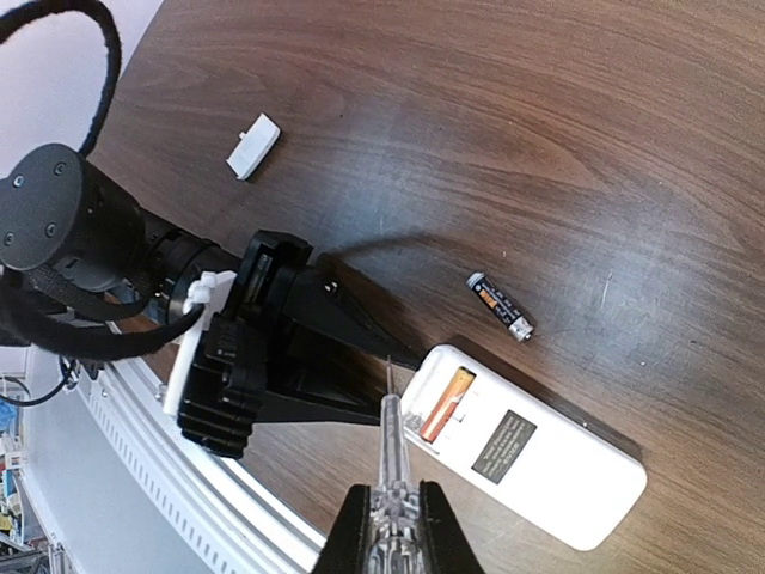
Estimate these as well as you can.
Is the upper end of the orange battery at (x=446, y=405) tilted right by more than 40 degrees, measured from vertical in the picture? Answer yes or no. no
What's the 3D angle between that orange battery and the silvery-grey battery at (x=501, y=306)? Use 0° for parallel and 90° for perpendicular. 74 degrees
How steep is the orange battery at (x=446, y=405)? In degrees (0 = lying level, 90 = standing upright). 2 degrees
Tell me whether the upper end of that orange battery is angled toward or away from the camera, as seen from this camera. toward the camera
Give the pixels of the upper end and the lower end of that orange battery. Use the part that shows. (x=468, y=370) and (x=424, y=440)
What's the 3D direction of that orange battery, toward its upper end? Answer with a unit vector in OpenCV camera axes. [0.47, -0.88, -0.10]
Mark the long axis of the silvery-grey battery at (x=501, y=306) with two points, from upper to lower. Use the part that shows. (x=471, y=276) and (x=530, y=337)
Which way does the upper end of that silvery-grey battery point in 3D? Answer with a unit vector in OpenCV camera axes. [-0.63, -0.70, 0.35]
